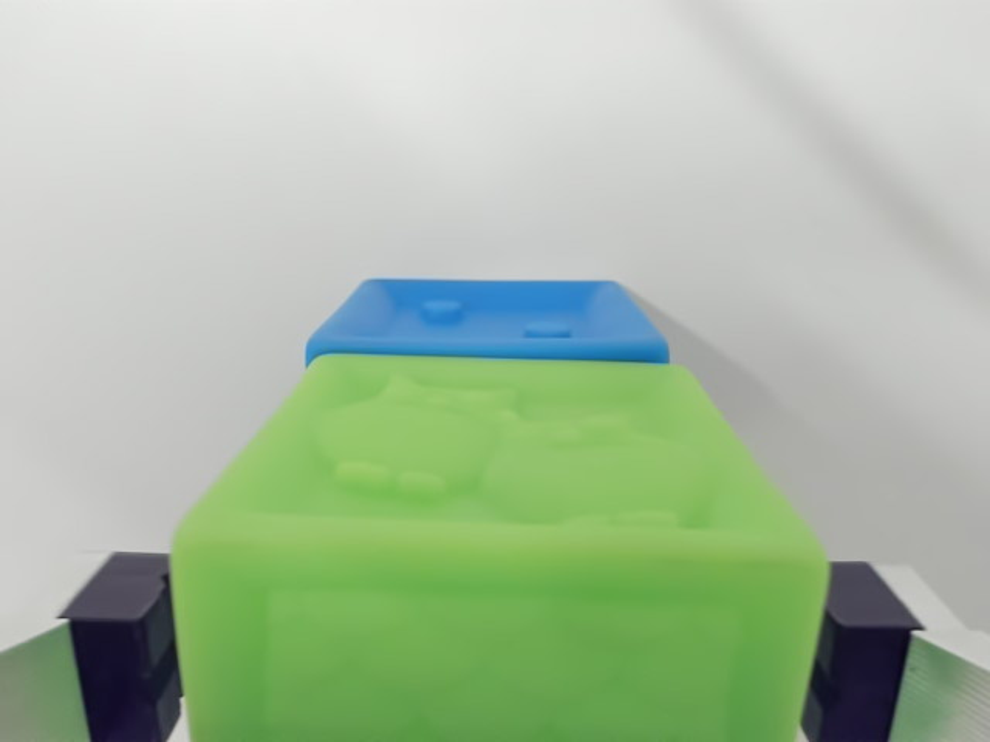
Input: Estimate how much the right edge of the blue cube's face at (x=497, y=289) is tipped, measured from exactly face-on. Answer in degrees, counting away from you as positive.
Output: -1
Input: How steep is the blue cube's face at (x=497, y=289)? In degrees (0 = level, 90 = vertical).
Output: 90°
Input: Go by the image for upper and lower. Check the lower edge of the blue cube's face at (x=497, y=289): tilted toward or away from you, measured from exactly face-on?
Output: Toward me
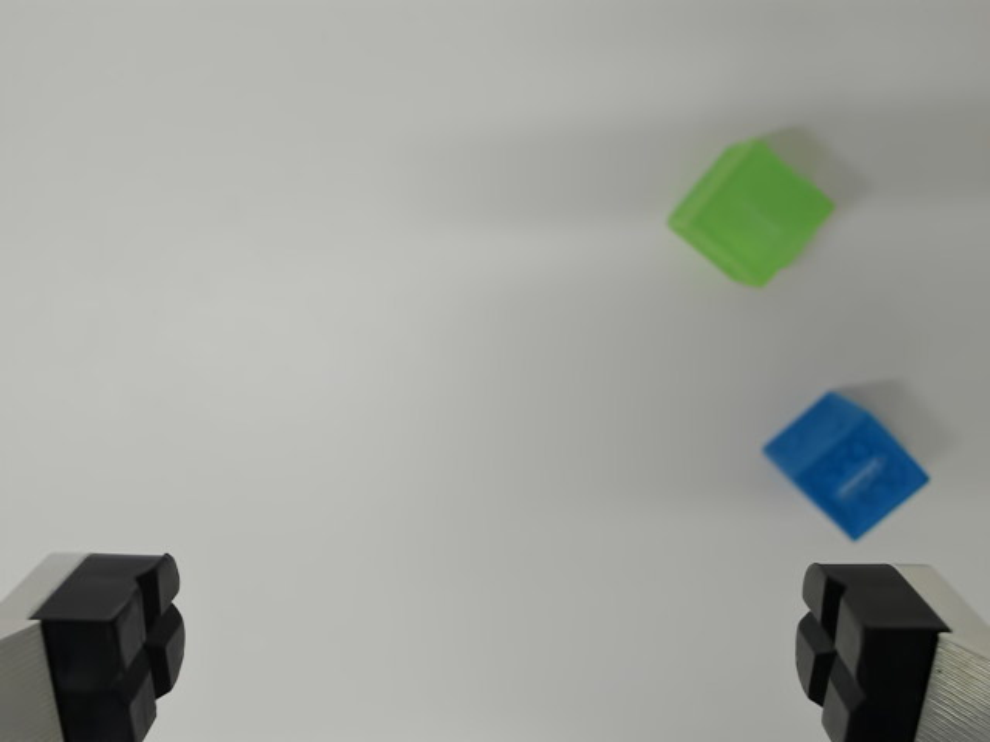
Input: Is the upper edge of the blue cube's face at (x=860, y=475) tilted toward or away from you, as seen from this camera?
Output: Toward me
